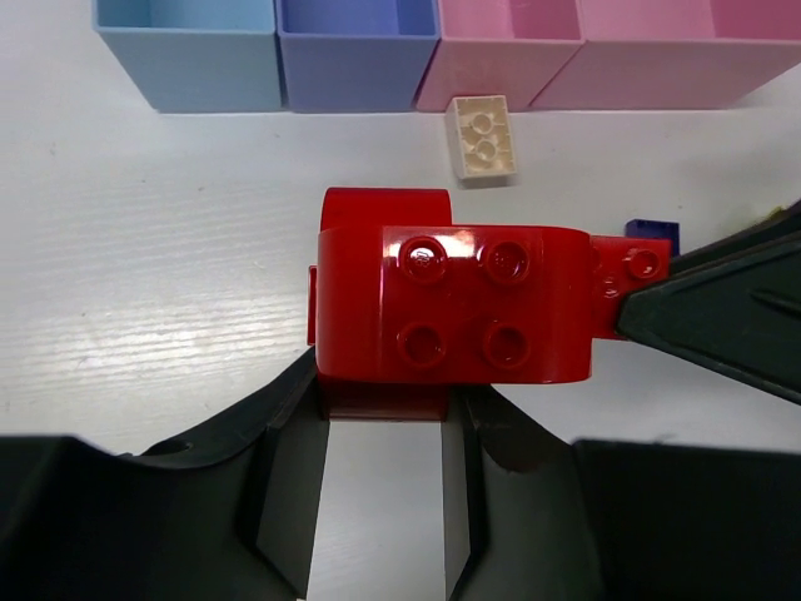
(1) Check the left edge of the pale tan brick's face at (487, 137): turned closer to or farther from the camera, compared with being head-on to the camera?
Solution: closer
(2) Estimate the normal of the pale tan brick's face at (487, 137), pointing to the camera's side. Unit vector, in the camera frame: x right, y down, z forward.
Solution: x=0.11, y=-0.04, z=-0.99
